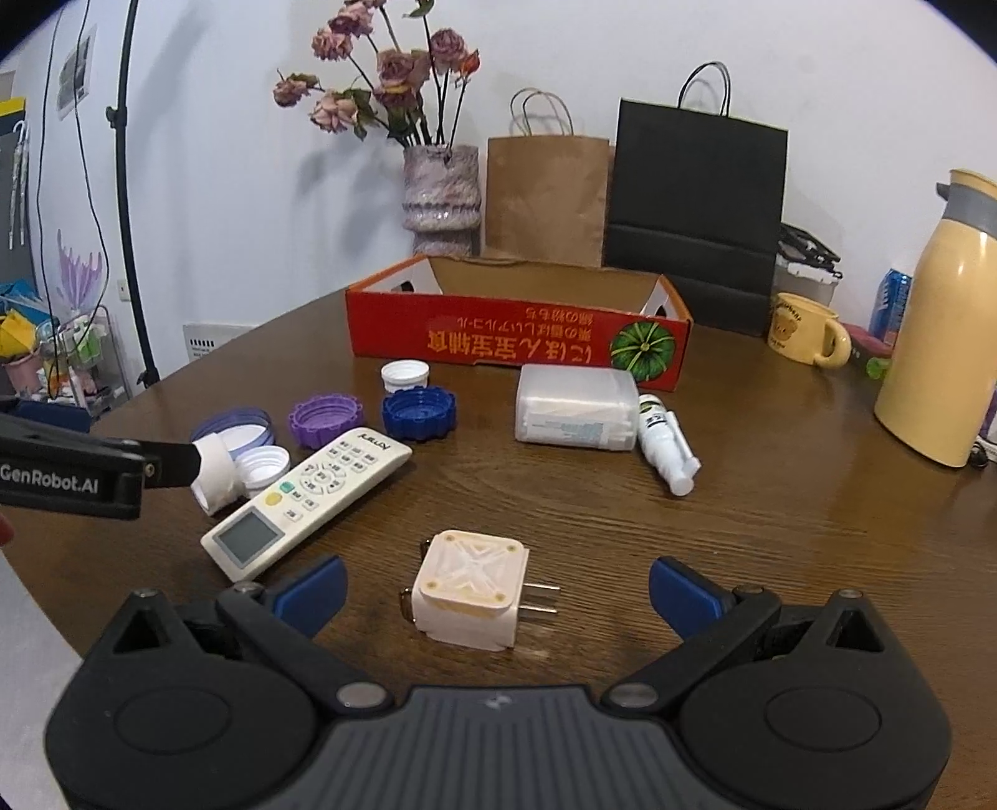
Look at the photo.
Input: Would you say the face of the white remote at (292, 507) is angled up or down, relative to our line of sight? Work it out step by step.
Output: Normal (right, down, forward): x=-0.03, y=-0.83, z=-0.55
Result: Up.
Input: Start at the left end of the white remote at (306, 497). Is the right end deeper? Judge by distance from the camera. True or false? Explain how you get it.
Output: Ends: right (398, 429); left (217, 567)
Axis, left to right (right, down, forward): x=0.58, y=-0.46, z=0.67
Result: True.
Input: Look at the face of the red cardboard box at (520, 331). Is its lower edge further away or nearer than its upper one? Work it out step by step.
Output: Normal (right, down, forward): x=-0.21, y=0.49, z=-0.85
Result: Further away.
